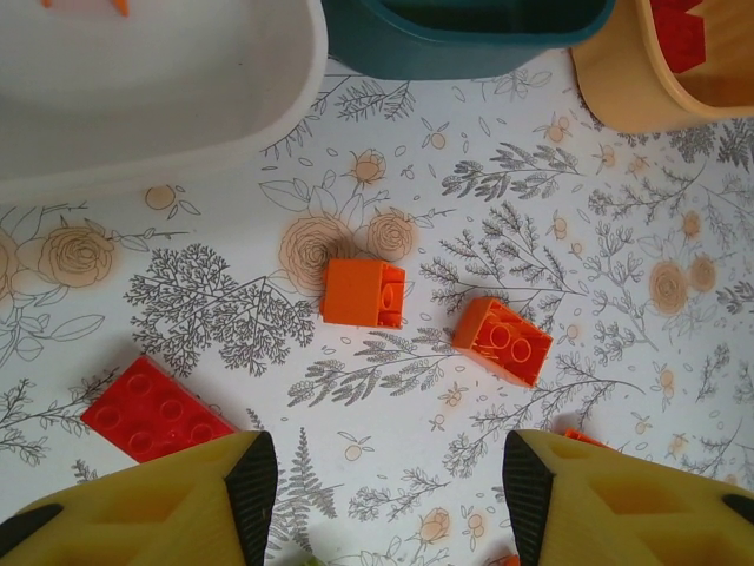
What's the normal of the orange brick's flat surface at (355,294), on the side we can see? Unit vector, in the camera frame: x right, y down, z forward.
(-0.42, -0.12, -0.90)
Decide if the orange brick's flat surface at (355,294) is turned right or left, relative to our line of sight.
left
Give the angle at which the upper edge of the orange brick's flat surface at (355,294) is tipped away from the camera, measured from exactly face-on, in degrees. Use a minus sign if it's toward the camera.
6
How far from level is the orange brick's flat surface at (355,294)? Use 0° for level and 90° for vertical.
47°
